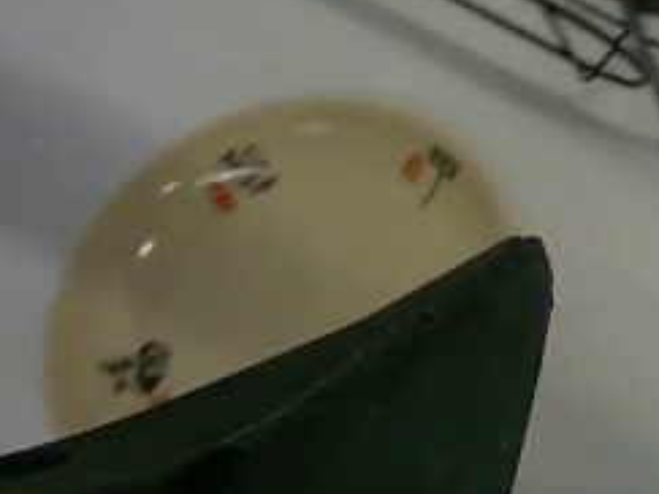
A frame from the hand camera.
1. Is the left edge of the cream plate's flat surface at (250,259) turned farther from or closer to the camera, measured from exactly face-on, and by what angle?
23° farther from the camera
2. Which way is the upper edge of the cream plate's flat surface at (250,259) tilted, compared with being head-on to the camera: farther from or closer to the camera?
Farther from the camera
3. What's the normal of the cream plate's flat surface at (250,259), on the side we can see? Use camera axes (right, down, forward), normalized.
[-0.33, -0.23, -0.92]
